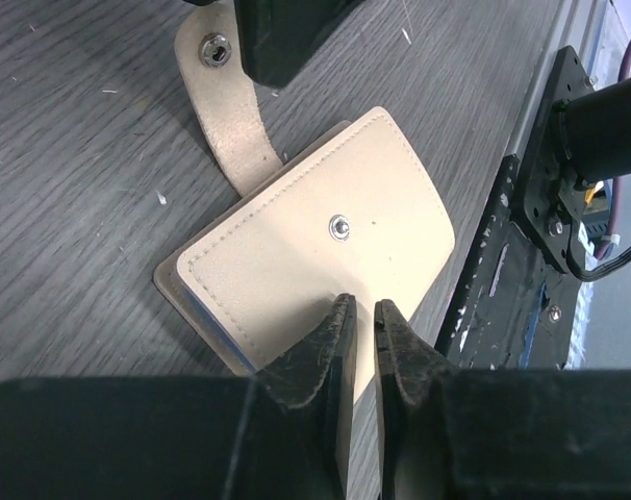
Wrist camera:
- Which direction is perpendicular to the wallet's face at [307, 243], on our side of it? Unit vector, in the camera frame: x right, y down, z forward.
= [0.56, -0.14, -0.82]
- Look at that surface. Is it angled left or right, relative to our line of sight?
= Right
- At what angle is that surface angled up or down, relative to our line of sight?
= Up by 10 degrees
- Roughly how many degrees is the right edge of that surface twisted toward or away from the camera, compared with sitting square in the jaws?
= Away by 41 degrees
